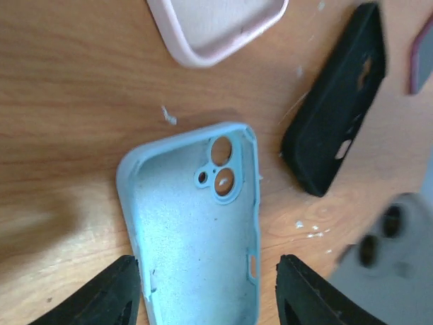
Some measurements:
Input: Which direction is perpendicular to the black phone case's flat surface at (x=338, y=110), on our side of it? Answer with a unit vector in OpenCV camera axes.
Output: (0.70, 0.21, -0.69)
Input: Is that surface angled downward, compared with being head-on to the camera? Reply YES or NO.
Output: YES
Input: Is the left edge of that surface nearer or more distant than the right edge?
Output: nearer
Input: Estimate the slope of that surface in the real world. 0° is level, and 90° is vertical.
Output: 1°
